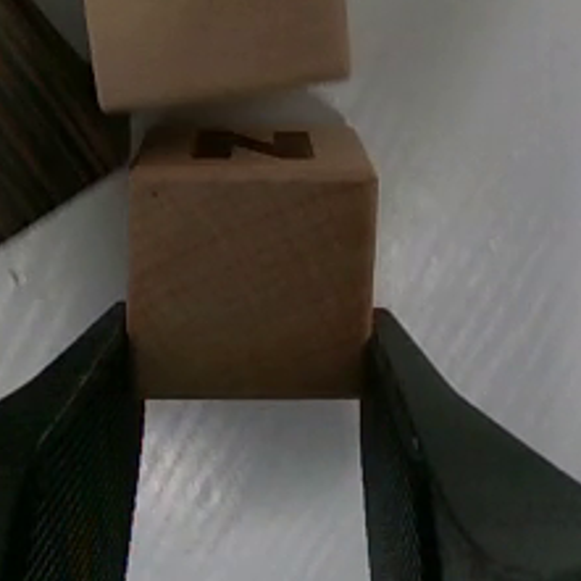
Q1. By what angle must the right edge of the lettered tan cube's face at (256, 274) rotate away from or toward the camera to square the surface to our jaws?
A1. turn it toward the camera by 5°

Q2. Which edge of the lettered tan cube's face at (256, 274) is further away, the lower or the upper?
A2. the lower edge

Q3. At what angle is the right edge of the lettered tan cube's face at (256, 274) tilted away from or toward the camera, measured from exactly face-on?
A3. away from the camera by 2°

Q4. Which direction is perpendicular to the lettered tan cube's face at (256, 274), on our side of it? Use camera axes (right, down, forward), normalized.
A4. x=0.07, y=0.34, z=-0.94

